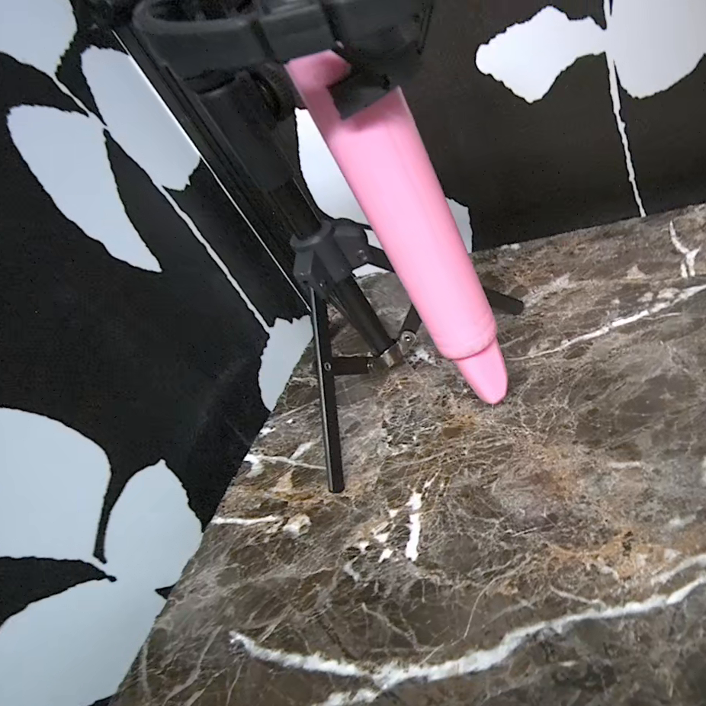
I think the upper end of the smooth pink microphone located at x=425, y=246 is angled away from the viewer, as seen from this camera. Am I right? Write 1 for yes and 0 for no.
0
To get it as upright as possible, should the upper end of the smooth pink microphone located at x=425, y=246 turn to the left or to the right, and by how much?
0 degrees
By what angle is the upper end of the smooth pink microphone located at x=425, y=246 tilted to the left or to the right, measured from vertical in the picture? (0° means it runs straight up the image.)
Left by 25 degrees
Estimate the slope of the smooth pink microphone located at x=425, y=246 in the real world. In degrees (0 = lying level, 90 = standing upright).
87 degrees
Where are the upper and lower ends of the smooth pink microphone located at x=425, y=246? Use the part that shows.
x=329, y=44 and x=499, y=401
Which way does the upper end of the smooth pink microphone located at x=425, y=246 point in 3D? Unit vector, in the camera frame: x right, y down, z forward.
(-0.49, -0.76, -0.43)
